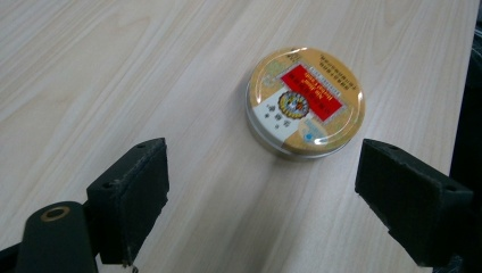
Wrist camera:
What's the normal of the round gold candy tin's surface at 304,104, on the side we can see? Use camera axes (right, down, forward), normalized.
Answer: x=0.10, y=-0.37, z=-0.92
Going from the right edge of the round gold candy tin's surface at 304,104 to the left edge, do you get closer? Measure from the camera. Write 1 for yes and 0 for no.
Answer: 1
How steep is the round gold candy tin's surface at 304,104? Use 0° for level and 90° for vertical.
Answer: 2°
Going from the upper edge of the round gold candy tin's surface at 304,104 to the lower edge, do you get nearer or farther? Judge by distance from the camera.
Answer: nearer
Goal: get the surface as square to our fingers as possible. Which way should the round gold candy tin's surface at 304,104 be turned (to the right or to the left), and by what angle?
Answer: turn it 7° to the left
